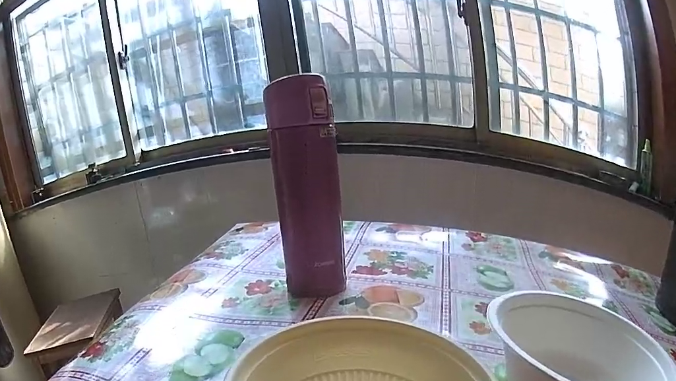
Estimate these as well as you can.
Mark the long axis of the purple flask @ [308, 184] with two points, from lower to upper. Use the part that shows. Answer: [314, 298] and [298, 73]
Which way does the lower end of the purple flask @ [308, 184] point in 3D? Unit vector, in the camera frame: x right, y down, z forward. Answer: x=0.02, y=0.98, z=0.18
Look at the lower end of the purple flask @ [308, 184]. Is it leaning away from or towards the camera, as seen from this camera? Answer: away from the camera
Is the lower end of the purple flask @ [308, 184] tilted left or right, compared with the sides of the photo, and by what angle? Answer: right by 4°
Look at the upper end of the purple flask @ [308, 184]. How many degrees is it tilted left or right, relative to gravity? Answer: right by 2°
